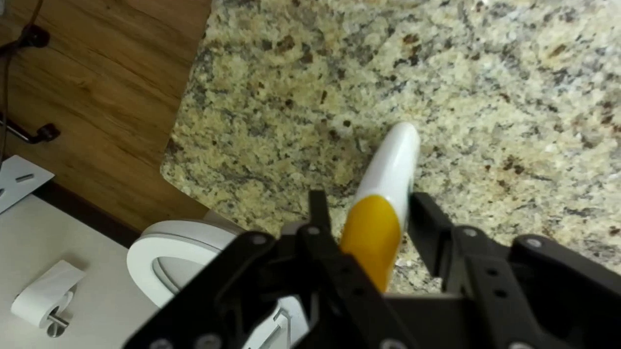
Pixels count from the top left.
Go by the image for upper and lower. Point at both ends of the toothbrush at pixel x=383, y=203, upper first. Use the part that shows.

x=404, y=121 and x=363, y=286

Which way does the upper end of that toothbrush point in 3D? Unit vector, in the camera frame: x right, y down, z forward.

[0.31, -0.60, 0.73]

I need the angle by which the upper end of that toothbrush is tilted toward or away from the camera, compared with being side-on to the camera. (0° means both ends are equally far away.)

away by 50 deg

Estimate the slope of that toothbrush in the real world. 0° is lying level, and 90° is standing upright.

79 deg

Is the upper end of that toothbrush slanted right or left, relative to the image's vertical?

right

